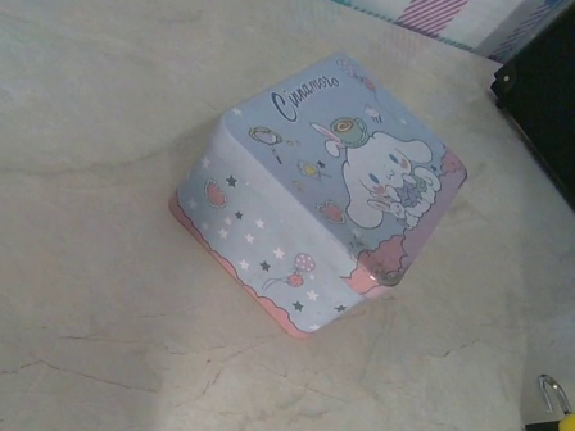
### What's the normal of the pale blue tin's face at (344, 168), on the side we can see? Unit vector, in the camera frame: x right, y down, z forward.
x=0.56, y=-0.56, z=-0.60

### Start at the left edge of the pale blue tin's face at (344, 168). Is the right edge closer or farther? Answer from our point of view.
Farther.

